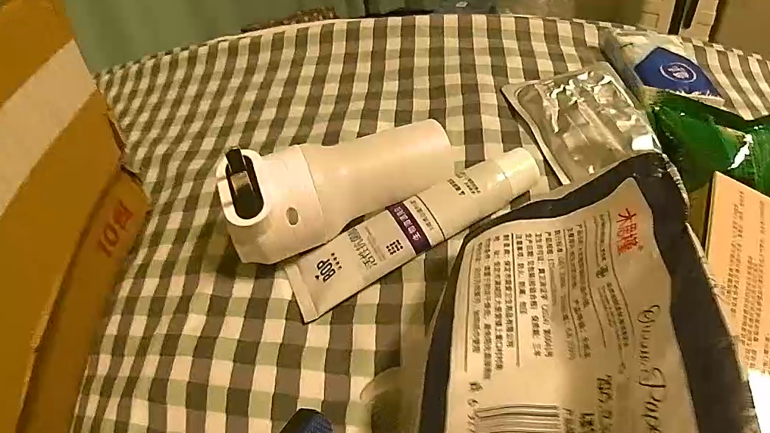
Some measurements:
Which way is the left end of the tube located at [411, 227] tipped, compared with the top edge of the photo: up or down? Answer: down
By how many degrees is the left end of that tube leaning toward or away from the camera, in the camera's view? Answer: 5 deg toward the camera
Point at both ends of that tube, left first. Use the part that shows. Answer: [290, 297] and [536, 163]
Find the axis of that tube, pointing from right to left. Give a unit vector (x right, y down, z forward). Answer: (-0.88, 0.47, -0.04)
